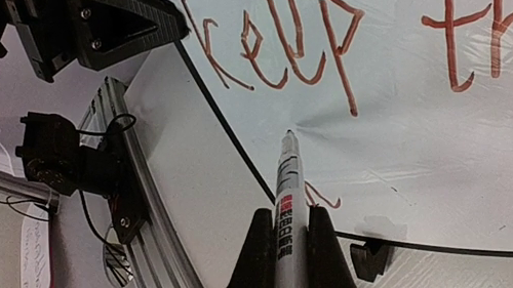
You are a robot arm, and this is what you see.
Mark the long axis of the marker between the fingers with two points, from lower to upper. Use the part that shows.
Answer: <292, 287> and <289, 130>
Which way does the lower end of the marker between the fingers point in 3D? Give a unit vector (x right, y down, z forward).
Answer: x=-0.09, y=0.36, z=-0.93
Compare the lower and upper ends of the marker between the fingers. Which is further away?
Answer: The upper end.
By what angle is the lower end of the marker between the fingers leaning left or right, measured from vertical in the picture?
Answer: 1 degree right.
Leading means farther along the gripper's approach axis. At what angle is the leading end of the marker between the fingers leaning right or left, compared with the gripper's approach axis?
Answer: 1 degree left.
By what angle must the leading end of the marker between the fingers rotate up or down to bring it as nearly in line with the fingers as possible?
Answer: Turn it 22 degrees up.
